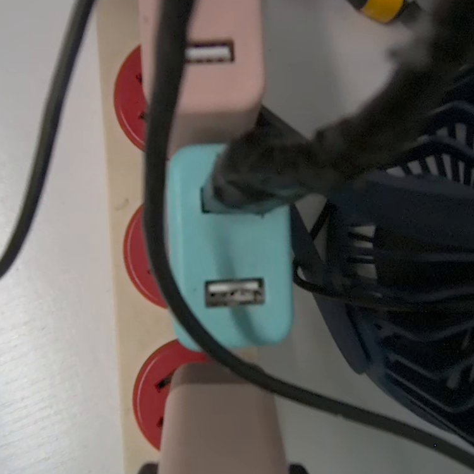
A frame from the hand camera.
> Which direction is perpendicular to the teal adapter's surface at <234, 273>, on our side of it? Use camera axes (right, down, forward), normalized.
x=0.11, y=0.09, z=-0.99
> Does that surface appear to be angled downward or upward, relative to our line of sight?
down
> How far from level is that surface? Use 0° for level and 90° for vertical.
5°
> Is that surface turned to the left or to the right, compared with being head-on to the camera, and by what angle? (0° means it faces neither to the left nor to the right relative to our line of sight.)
6° right
